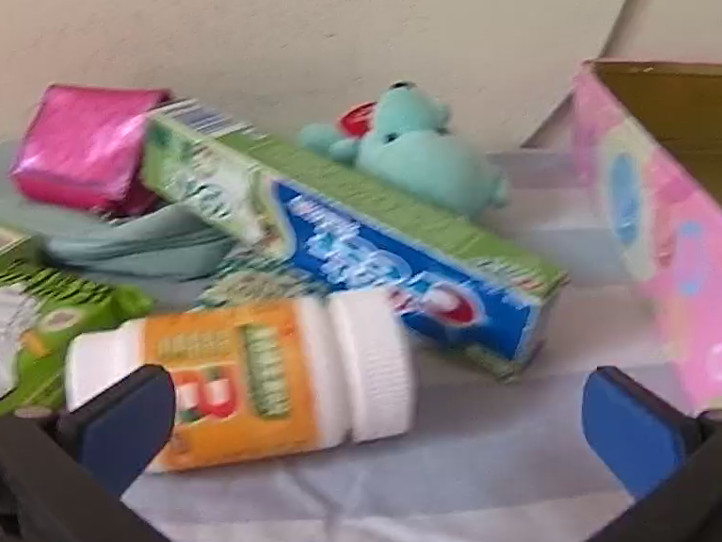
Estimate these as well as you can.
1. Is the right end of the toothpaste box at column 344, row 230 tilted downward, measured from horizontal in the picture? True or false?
True.
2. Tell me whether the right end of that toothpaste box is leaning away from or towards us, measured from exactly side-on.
Towards.
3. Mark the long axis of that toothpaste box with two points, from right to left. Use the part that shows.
column 546, row 328 and column 144, row 130
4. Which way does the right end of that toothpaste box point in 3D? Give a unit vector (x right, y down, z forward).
x=0.82, y=0.42, z=-0.38
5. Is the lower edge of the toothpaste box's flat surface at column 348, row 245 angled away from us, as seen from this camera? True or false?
True.
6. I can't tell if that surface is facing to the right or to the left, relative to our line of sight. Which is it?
Left.
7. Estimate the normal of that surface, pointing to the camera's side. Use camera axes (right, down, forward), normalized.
x=-0.54, y=0.37, z=-0.75
